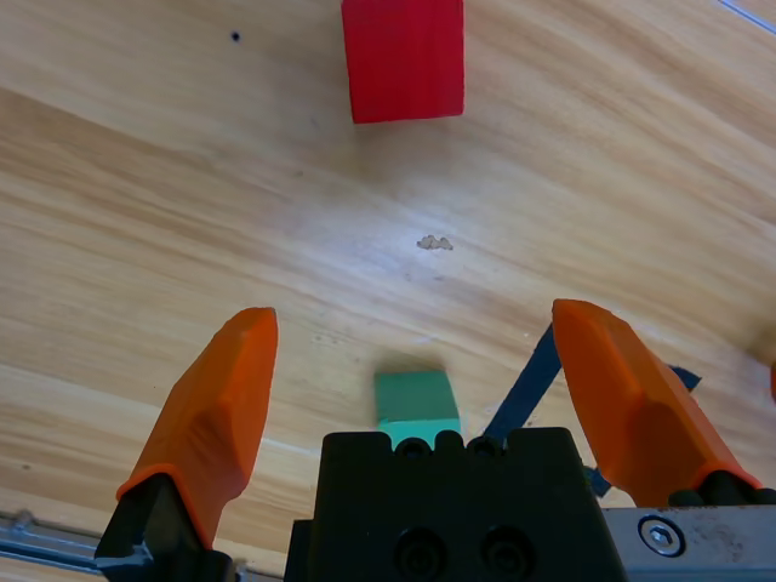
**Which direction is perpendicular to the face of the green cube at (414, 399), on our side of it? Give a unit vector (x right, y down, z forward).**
[-0.03, -0.91, -0.41]

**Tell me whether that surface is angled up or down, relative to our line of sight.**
up

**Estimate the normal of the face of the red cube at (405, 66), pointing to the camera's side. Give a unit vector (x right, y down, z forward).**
[0.08, 0.43, -0.90]

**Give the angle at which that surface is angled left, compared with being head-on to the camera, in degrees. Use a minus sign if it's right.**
-7

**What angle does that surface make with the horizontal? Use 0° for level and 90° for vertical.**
2°

